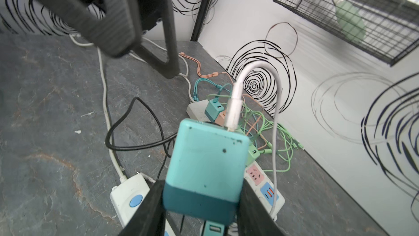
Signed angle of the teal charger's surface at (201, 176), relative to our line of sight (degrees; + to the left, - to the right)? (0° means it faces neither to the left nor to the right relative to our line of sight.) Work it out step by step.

Normal (right, down, forward): x=0.08, y=0.03, z=-1.00
Result: -2

